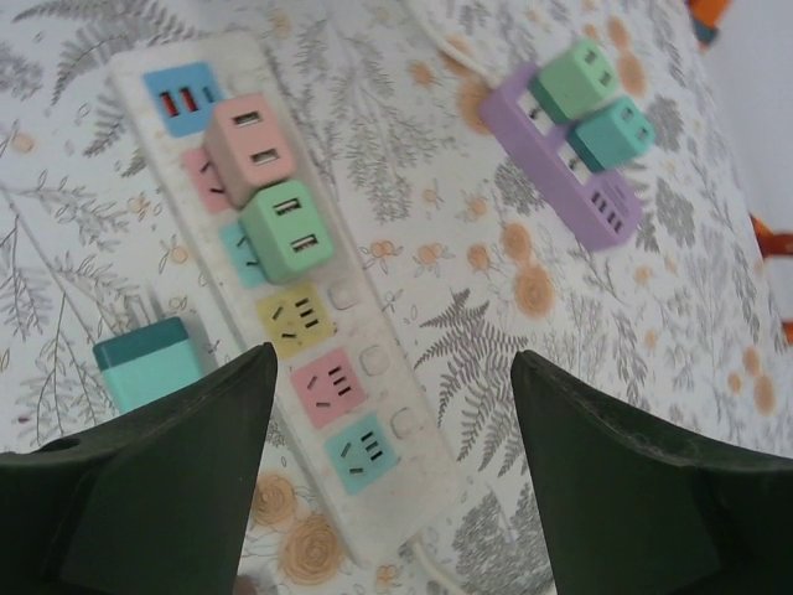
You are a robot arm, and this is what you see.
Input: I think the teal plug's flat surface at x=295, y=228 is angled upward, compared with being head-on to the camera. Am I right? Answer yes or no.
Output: Yes.
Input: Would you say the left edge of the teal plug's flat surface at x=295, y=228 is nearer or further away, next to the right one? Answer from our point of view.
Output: Nearer.
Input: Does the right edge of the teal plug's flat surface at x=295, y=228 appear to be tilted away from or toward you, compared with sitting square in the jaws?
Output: Away from me.
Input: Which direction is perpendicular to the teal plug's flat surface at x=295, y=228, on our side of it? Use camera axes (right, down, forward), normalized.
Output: [0.46, -0.09, -0.88]
